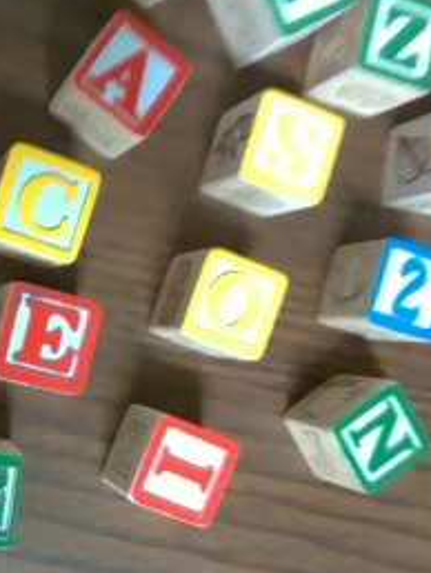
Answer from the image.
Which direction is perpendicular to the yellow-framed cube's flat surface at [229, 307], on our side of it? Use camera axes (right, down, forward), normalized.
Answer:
(0.41, -0.01, -0.91)
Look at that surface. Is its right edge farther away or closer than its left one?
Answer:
farther away
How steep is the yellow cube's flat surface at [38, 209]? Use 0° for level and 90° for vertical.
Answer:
1 deg
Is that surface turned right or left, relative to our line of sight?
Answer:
right
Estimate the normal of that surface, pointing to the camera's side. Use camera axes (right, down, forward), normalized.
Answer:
(0.44, -0.01, -0.90)
